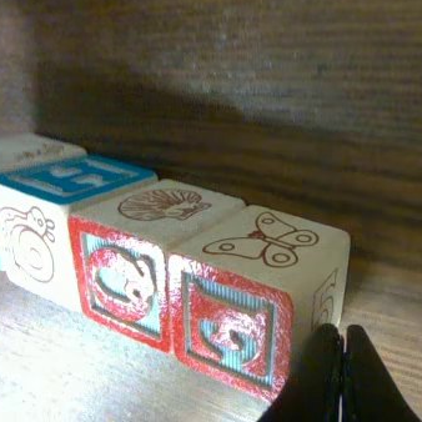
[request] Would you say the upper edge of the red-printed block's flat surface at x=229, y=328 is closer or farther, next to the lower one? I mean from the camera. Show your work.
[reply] Normal (right, down, forward): [-0.62, 0.30, -0.73]
Result: Closer
